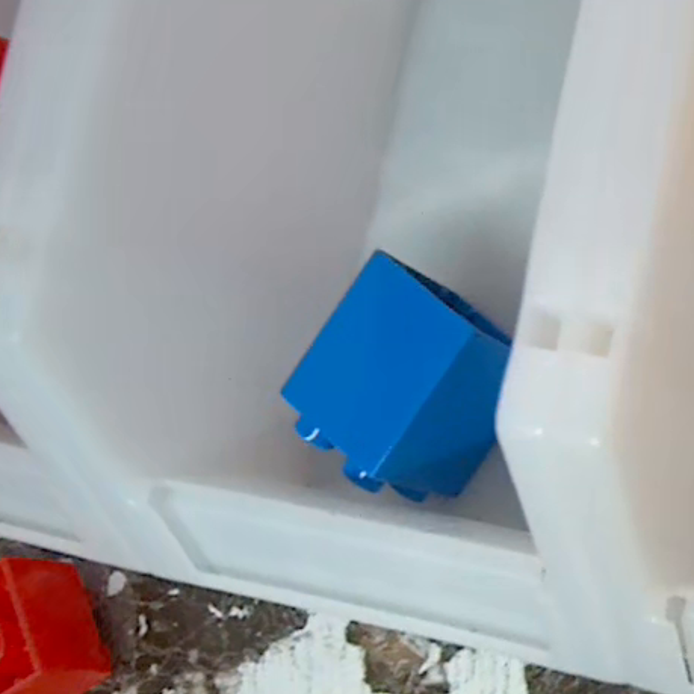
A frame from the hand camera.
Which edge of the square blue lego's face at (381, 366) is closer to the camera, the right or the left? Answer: The right edge.
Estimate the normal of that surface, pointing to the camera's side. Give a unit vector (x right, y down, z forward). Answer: x=-0.61, y=-0.25, z=-0.75
